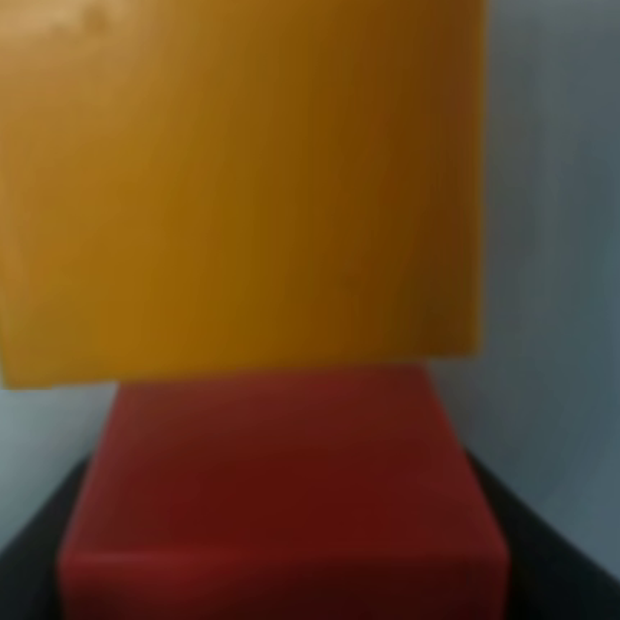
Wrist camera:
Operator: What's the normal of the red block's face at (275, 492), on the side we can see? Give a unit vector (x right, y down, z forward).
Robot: [0.02, -0.84, -0.54]
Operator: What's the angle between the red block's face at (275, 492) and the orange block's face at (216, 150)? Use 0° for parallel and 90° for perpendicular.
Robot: 78°.
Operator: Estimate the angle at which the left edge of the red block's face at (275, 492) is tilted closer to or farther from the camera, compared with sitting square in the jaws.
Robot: Farther by 1°.
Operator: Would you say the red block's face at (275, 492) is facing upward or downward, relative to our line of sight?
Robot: Up.
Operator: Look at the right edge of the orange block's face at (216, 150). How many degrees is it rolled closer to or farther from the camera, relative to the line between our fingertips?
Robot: Farther by 2°.
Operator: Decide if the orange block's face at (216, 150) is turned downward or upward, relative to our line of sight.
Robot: Down.
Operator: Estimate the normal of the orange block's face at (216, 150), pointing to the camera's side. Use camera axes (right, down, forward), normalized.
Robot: [0.11, 0.34, -0.93]
